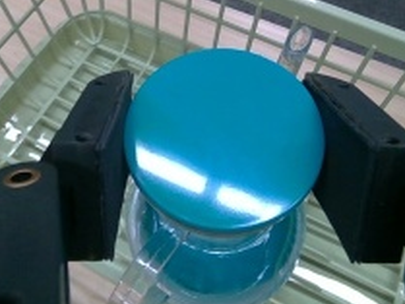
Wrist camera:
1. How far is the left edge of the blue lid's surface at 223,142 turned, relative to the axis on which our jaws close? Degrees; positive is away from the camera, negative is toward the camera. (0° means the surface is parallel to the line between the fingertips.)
2
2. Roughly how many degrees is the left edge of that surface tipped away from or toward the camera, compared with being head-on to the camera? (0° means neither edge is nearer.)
4 degrees toward.
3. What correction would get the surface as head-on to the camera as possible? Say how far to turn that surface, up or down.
Turn it 22 degrees down.
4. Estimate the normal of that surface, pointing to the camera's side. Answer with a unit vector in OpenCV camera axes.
(0.03, -0.36, -0.93)
